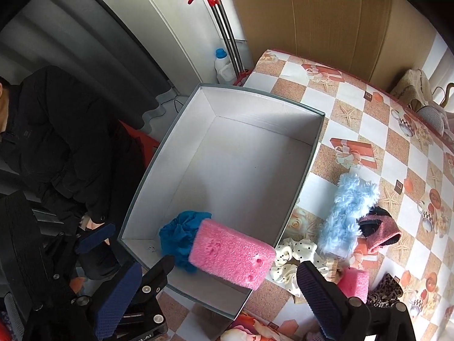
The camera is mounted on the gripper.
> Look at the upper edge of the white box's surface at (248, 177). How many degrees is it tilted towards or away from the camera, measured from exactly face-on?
away by 18°
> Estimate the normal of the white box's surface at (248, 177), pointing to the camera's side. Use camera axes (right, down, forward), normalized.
x=-0.24, y=-0.34, z=-0.91
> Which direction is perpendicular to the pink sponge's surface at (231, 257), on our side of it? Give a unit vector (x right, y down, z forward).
x=-0.10, y=-0.24, z=-0.97
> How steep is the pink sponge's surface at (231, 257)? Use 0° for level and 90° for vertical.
10°
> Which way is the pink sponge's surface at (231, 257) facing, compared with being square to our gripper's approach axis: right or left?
left
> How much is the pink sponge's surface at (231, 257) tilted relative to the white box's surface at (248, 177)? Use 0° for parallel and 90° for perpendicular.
10°
